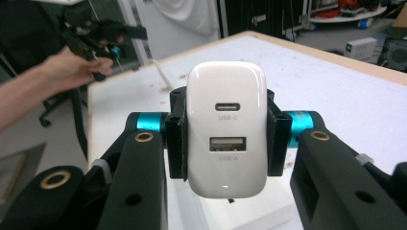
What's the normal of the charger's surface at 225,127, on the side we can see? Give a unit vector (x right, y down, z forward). (-0.06, 0.01, -1.00)
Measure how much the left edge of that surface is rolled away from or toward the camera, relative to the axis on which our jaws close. 4° away
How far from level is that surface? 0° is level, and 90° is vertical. 55°
